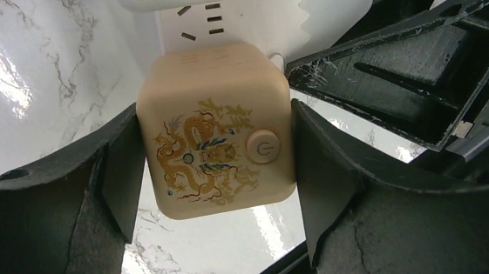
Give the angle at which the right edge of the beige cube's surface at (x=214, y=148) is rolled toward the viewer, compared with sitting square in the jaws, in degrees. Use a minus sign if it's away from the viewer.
-6

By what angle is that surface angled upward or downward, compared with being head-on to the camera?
Down by 26 deg

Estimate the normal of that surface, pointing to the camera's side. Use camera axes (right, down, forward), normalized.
(0.16, 0.41, -0.90)

